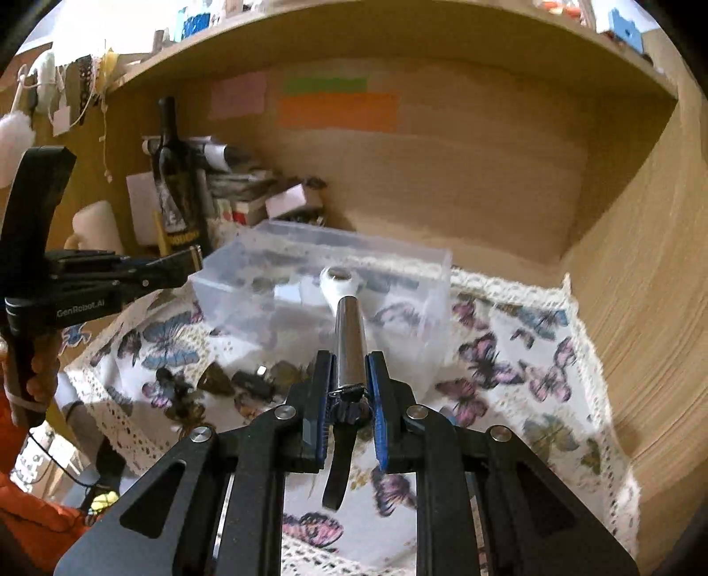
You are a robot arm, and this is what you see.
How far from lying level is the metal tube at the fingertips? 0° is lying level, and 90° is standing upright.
9°

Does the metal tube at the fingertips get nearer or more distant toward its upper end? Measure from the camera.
more distant

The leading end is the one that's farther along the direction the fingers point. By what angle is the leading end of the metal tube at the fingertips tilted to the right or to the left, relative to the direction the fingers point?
0°

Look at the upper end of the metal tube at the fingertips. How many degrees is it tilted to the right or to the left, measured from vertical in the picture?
1° to the left

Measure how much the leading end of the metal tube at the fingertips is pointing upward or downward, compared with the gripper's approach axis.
13° upward

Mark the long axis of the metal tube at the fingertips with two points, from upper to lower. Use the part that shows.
<349, 295> and <350, 389>

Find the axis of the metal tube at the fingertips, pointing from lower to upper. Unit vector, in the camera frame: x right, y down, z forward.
(-0.02, -0.44, 0.90)

